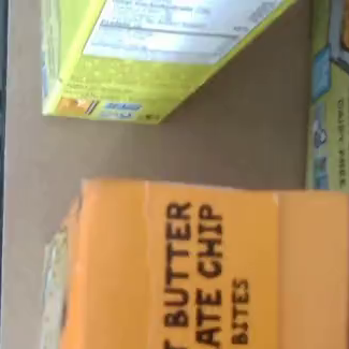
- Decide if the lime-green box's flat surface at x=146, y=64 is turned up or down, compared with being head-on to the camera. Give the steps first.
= Normal (right, down, forward): [-0.03, 0.98, -0.19]
Result: down
